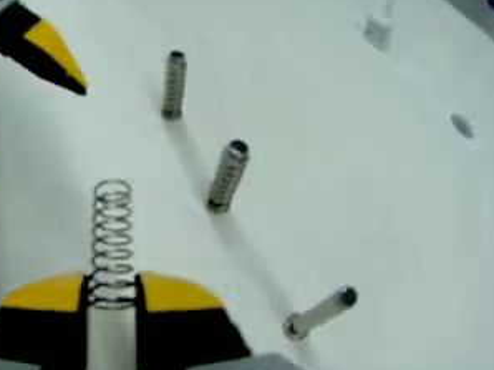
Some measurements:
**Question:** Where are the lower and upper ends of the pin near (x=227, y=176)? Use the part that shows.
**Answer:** (x=213, y=212) and (x=240, y=141)

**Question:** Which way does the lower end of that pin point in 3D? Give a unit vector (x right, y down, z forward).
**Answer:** x=-0.27, y=0.58, z=0.77

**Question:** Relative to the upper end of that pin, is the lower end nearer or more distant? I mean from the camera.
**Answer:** more distant

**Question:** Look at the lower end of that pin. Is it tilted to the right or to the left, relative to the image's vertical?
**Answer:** left

